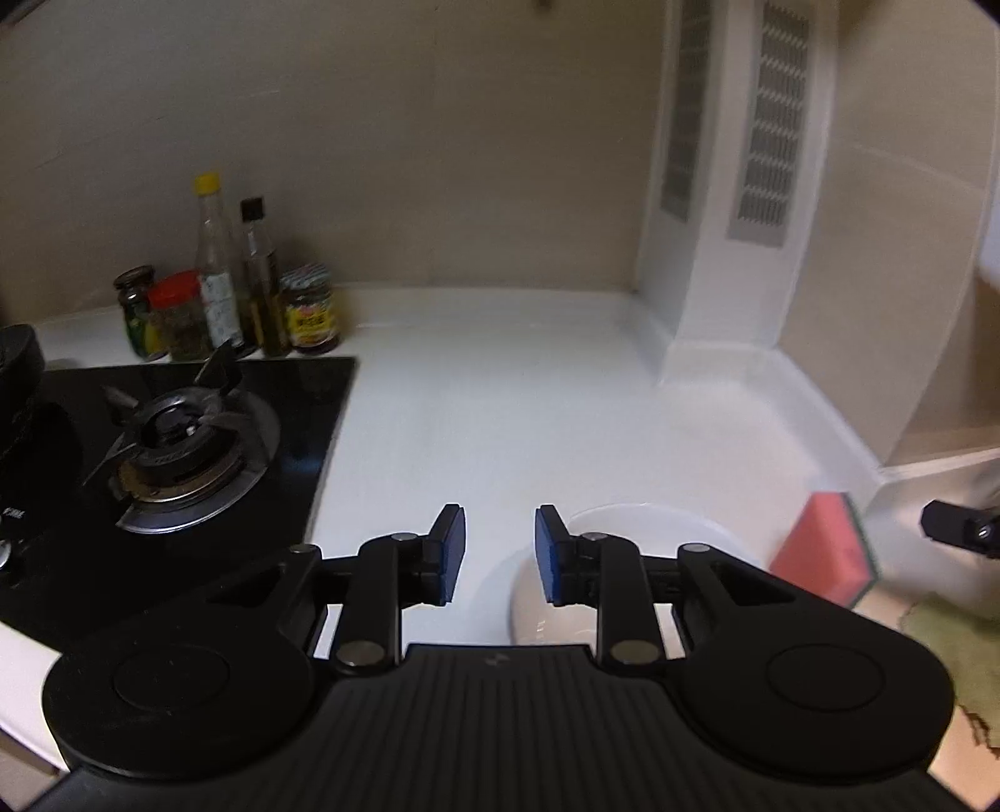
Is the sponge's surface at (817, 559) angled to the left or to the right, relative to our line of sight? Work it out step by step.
Normal (right, down, forward): x=-1.00, y=-0.04, z=-0.03
Result: left
